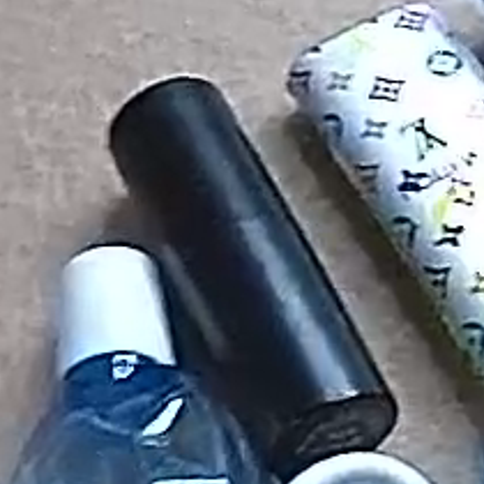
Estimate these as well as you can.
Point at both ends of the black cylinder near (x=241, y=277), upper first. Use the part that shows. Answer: (x=147, y=89) and (x=333, y=466)
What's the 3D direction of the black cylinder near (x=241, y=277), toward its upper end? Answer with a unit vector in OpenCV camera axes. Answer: (-0.38, -0.76, 0.54)
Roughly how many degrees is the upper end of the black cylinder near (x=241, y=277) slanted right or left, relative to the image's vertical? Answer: 26 degrees left
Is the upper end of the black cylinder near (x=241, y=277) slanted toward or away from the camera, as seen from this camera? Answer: away
